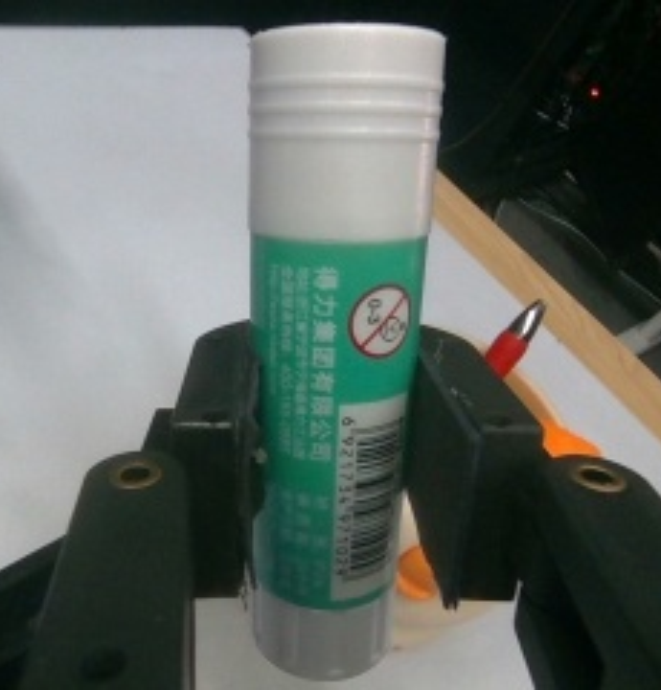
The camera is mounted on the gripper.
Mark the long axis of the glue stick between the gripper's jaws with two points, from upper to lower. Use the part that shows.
<344, 24> and <320, 679>
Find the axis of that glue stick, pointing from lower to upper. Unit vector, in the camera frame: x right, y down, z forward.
[0.03, -0.96, -0.28]
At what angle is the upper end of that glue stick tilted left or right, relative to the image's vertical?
Right by 2°.
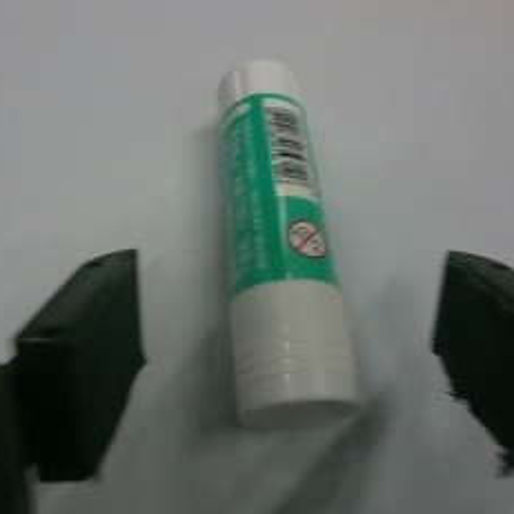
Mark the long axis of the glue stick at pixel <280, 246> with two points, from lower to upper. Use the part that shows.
<303, 426> and <256, 60>
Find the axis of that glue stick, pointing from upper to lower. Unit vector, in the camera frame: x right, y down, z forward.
[0.09, 0.86, -0.50]
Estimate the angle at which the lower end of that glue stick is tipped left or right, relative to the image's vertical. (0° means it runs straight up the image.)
Right by 7°.
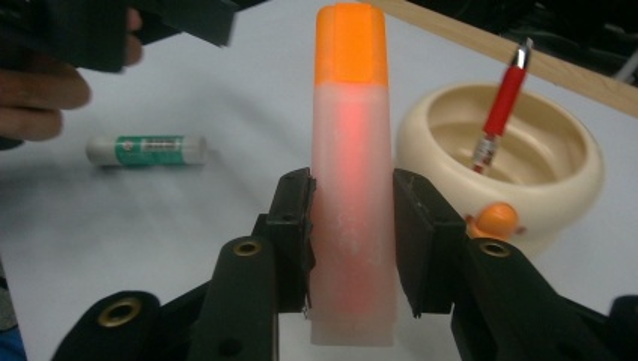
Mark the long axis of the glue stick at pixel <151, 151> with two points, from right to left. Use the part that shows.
<206, 150> and <86, 152>
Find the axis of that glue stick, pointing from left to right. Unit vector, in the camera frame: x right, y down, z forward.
[1.00, -0.01, 0.00]
